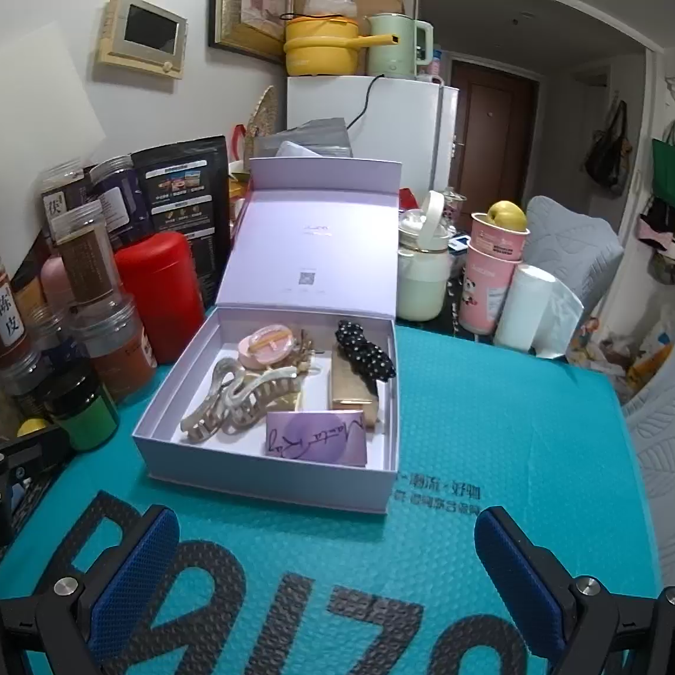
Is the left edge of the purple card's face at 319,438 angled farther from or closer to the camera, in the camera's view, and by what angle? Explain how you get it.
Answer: Normal (right, down, forward): [0.08, -0.51, -0.86]
Result: closer by 2°
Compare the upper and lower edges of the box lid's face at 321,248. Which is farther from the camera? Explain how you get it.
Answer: Normal (right, down, forward): [-0.02, -0.44, -0.90]
Result: upper
